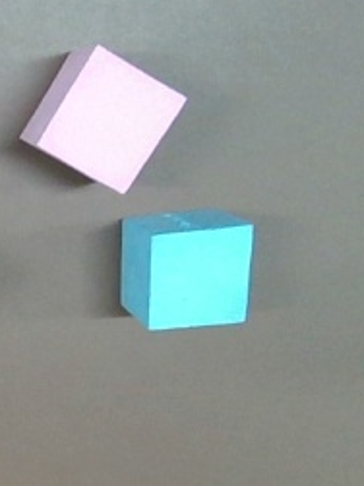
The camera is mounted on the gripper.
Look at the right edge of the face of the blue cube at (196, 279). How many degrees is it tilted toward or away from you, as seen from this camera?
21° away
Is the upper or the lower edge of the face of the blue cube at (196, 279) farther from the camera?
Lower
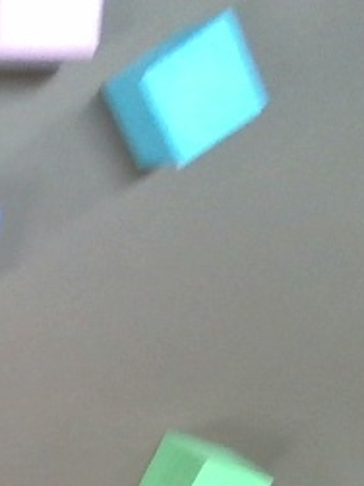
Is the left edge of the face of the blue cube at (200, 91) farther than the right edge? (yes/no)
No
